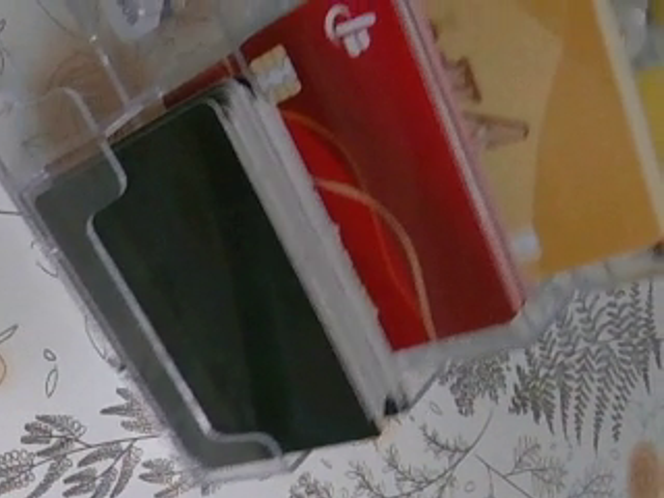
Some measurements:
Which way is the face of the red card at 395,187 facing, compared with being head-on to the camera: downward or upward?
Down

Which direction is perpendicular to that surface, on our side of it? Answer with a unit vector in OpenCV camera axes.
x=-0.05, y=0.25, z=-0.97

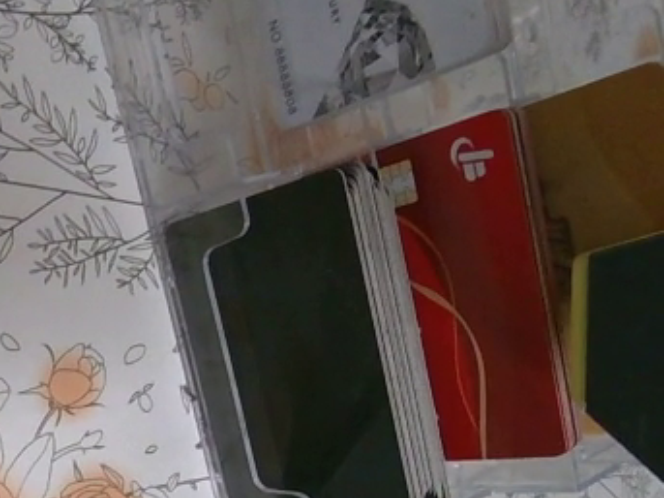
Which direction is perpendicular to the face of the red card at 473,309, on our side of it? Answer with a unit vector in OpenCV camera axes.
x=-0.27, y=0.00, z=-0.96

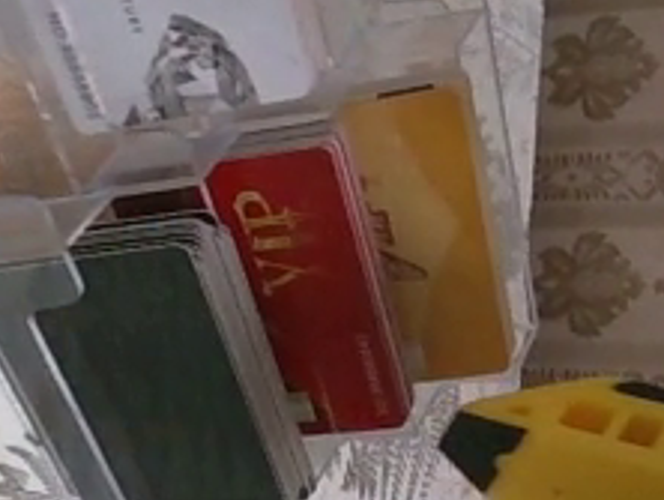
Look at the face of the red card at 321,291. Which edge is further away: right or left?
Left

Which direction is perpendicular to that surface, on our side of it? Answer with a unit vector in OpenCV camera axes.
x=-0.13, y=0.58, z=-0.80

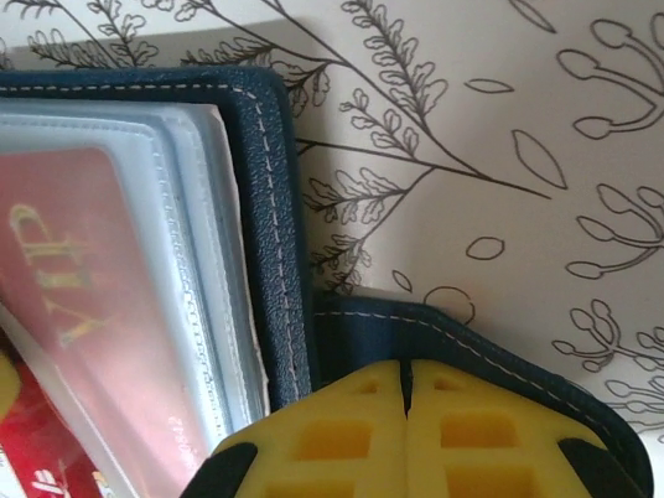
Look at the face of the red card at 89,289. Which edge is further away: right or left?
Left

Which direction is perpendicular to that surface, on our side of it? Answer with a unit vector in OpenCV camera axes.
x=-0.39, y=0.43, z=-0.81

